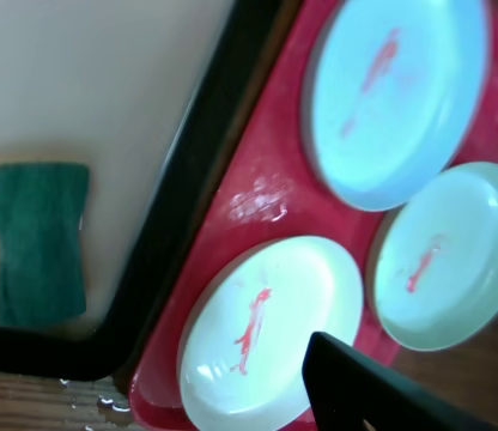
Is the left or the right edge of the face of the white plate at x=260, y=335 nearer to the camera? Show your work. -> Normal (right, down, forward): (0.62, 0.27, -0.73)
Result: left
